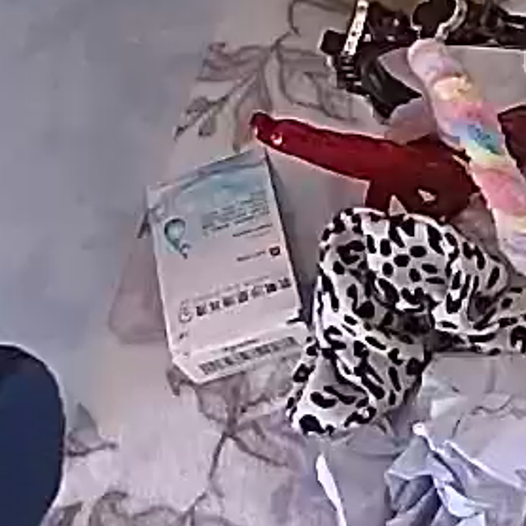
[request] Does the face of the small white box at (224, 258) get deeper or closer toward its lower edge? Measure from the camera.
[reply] closer
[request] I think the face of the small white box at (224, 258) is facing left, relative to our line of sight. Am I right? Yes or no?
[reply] yes
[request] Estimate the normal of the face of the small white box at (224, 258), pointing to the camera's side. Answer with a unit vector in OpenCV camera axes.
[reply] (-0.32, -0.52, -0.79)
